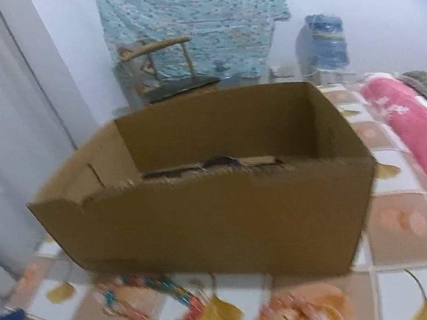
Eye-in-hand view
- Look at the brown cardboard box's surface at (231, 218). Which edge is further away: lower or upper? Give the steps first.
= Normal (right, down, forward): (-0.12, 0.52, -0.84)
Result: the lower edge
